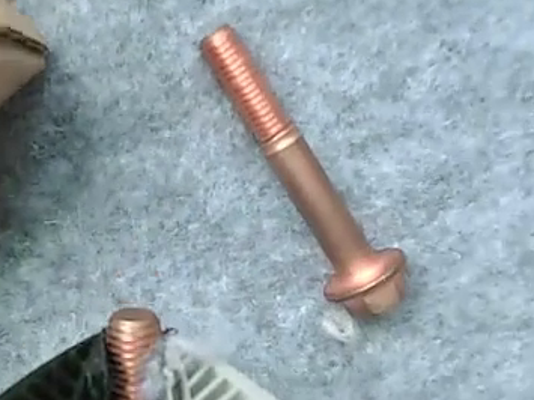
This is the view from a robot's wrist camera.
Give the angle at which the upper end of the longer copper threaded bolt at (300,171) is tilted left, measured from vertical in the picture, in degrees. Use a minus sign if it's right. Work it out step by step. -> Ends: upper (213,32); lower (388,311)
Result: 32
